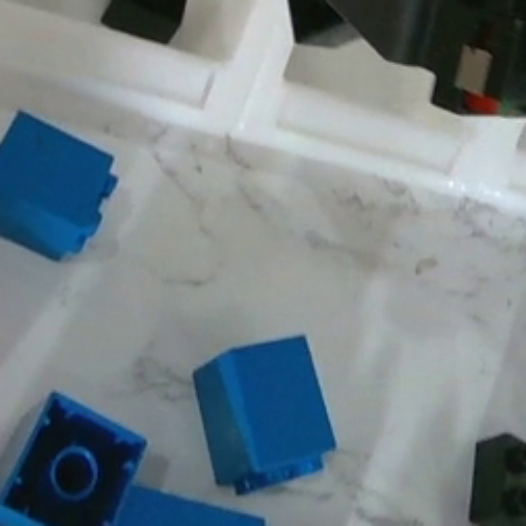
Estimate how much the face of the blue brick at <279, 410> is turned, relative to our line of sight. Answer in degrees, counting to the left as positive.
-28
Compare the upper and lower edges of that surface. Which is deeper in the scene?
upper
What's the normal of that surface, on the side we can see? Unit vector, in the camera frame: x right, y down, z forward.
x=0.44, y=-0.34, z=-0.83
